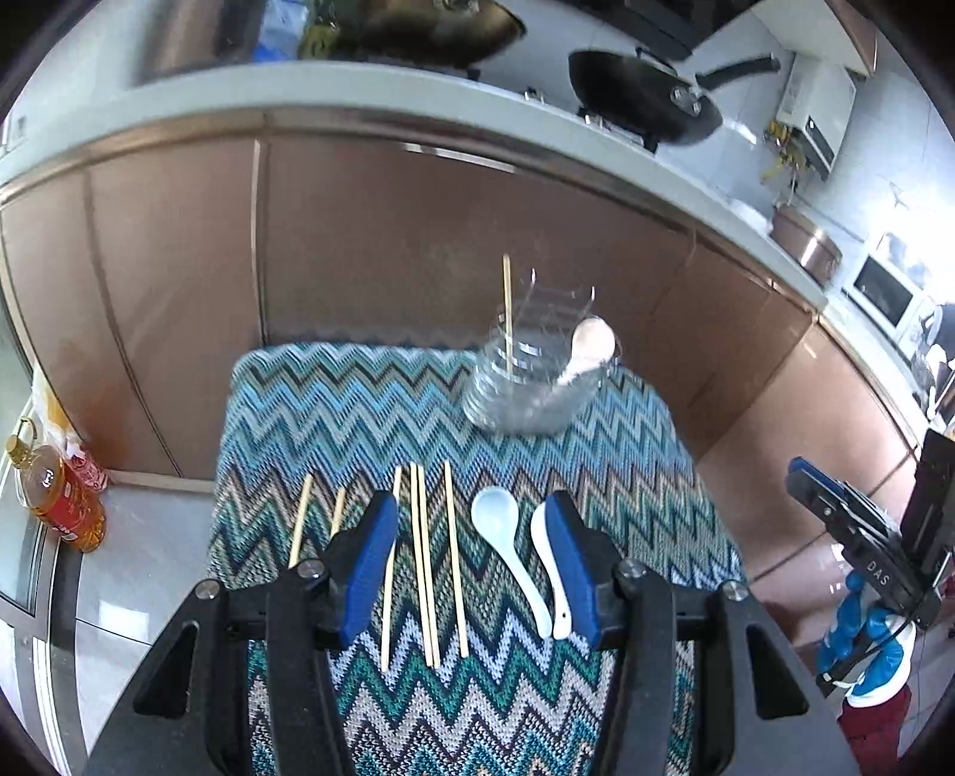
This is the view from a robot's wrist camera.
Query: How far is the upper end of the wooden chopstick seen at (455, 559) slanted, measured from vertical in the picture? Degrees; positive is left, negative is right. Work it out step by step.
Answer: Ends: upper (447, 459); lower (464, 657)
Result: 5
